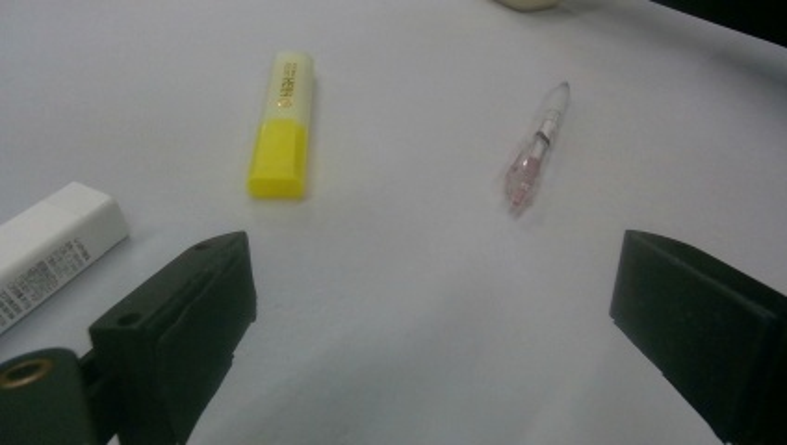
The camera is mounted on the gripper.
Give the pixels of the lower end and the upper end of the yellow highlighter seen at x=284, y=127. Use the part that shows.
x=275, y=199 and x=294, y=51

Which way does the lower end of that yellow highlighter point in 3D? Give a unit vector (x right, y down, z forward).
x=0.10, y=0.74, z=-0.66

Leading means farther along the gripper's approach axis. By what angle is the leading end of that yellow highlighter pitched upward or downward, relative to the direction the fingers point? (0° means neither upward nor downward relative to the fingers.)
31 degrees upward

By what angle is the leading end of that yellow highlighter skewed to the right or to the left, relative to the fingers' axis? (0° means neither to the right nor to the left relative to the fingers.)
7 degrees to the left

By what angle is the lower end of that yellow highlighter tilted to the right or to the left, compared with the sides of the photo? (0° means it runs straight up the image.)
8 degrees to the left

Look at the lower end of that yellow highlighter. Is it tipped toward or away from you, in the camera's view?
toward me

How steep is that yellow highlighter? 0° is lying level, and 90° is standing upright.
0 degrees

